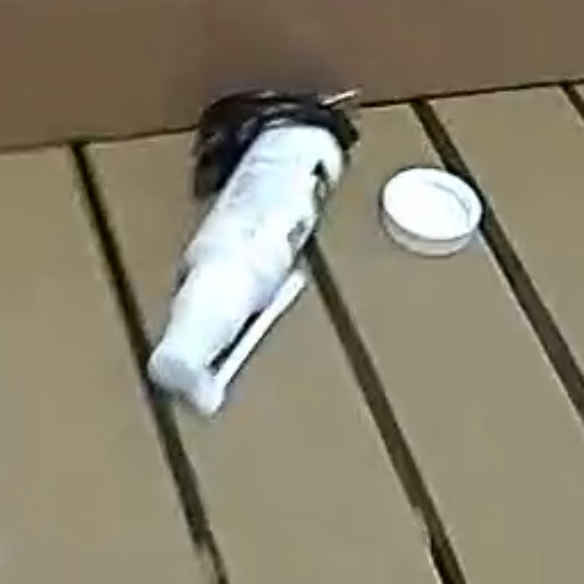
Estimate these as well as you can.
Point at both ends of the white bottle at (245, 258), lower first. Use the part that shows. (179, 405) and (310, 111)
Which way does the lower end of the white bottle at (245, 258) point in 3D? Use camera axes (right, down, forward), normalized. (-0.33, 0.79, -0.52)
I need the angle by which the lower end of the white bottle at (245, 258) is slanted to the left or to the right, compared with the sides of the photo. 24 degrees left.
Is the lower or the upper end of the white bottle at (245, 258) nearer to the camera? Lower.
